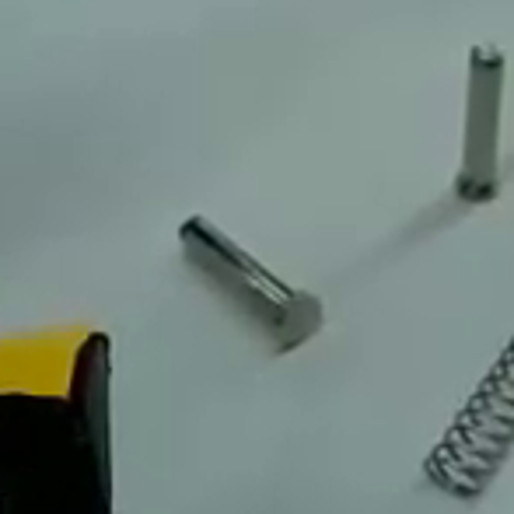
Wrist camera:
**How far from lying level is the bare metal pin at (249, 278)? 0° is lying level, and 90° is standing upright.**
1°

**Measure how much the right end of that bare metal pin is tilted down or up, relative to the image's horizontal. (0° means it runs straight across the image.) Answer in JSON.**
{"direction": "down", "degrees": 40}

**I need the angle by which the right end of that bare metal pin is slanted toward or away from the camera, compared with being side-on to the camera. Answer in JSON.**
{"direction": "toward", "degrees": 40}

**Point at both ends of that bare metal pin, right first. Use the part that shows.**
(316, 331) and (185, 223)

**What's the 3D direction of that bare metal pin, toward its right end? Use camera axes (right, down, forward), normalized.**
(0.60, 0.48, -0.64)

